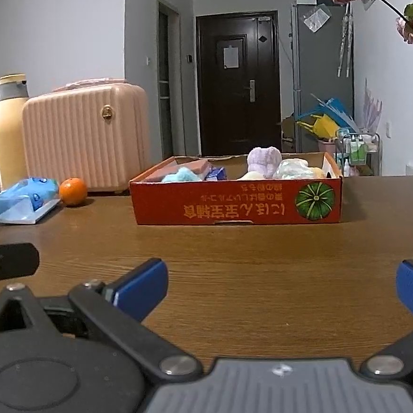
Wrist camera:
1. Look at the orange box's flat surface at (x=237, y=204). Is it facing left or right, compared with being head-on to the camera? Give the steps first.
Normal (right, down, forward): x=-0.22, y=0.36, z=-0.91
Result: Left
